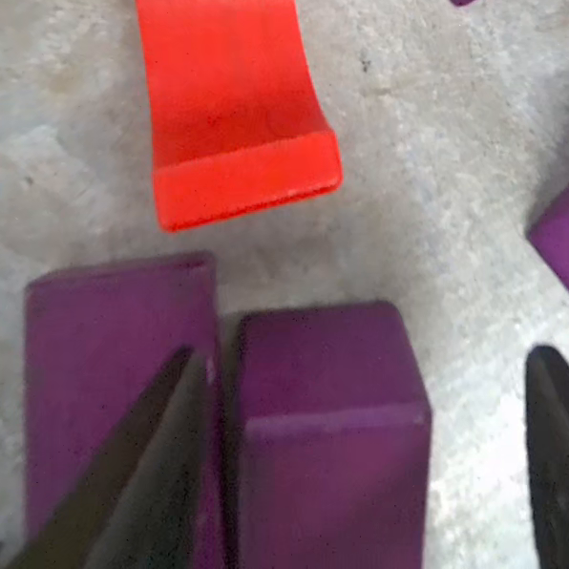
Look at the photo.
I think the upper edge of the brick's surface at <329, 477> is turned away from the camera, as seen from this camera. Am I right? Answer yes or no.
no
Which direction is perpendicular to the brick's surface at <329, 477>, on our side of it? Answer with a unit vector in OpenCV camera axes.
[0.01, 0.39, -0.92]
